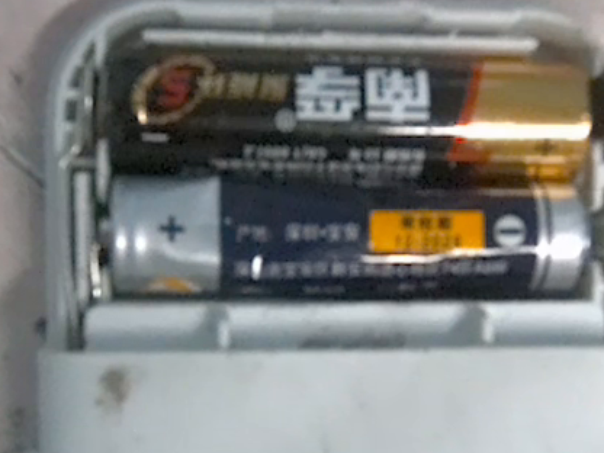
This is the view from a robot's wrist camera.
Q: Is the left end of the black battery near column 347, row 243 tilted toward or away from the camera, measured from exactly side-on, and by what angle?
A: Toward the camera by 7 degrees.
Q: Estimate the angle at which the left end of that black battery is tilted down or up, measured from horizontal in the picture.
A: Up by 2 degrees.
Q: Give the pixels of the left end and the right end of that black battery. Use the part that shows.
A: column 105, row 236 and column 590, row 251
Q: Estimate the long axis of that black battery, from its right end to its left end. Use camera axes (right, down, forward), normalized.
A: [-1.00, -0.03, -0.07]
